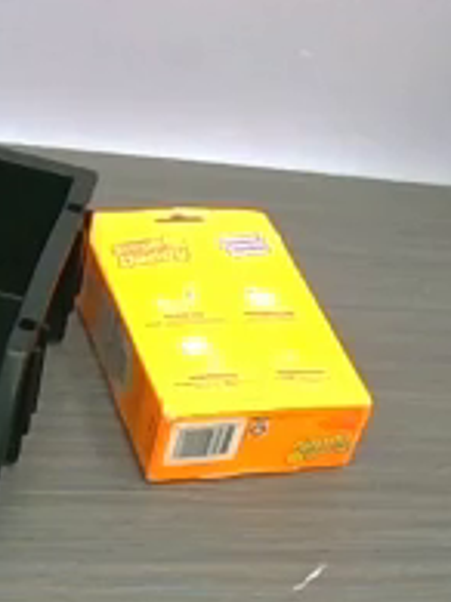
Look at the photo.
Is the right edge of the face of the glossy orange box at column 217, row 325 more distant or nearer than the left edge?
More distant.
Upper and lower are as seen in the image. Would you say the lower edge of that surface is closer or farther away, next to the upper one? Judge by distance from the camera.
Closer.
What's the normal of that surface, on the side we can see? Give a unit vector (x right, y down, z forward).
[0.22, -0.78, -0.58]
